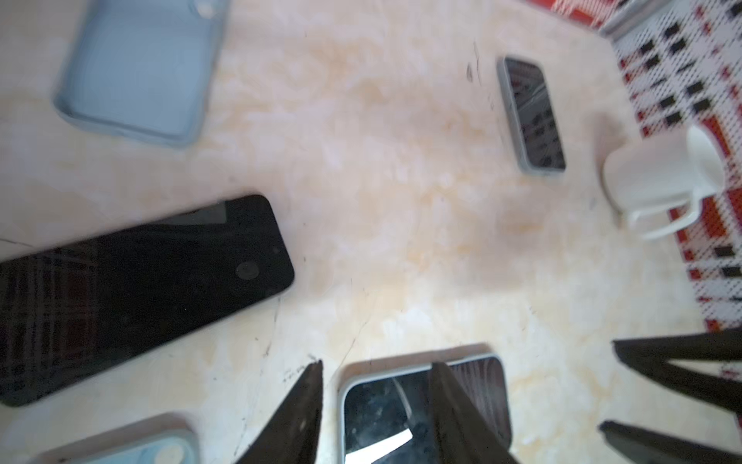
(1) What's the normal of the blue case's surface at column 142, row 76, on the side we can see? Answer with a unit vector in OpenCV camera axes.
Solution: (0.35, -0.21, -0.91)
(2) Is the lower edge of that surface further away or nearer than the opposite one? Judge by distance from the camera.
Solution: Nearer
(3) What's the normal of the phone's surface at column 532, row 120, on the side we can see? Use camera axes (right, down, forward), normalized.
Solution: (0.32, -0.21, -0.92)
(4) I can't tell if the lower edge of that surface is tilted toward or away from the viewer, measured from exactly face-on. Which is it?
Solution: Toward
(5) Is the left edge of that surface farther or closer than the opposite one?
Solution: Closer
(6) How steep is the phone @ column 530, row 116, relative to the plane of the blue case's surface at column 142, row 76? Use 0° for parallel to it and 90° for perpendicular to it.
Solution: 0 degrees
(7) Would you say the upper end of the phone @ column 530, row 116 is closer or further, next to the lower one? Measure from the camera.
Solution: Further
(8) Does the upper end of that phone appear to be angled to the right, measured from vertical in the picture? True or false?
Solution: False
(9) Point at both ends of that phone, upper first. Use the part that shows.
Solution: column 515, row 50 and column 544, row 178
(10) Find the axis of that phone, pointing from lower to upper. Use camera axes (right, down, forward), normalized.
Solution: (-0.09, -0.98, 0.19)
